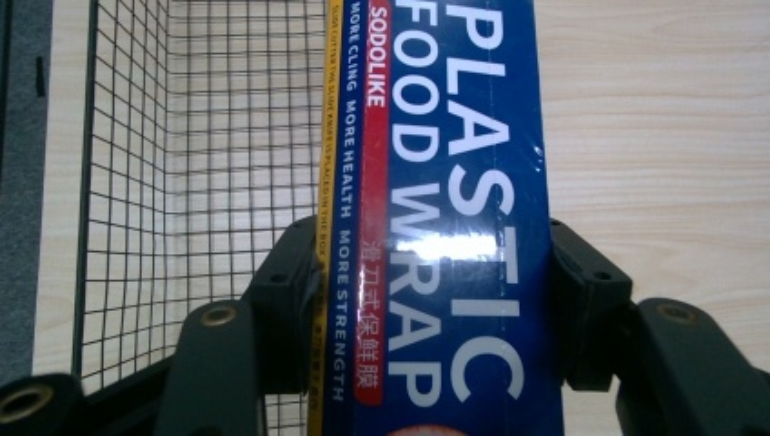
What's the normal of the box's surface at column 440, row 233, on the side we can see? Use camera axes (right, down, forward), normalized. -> x=0.12, y=-0.23, z=-0.96
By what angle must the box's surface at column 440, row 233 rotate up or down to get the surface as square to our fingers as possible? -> turn it 31 degrees down
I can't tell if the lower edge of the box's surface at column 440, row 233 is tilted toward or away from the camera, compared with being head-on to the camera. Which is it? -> toward
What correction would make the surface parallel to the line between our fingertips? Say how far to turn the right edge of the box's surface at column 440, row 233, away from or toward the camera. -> turn it 7 degrees toward the camera
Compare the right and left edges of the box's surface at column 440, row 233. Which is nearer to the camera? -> left
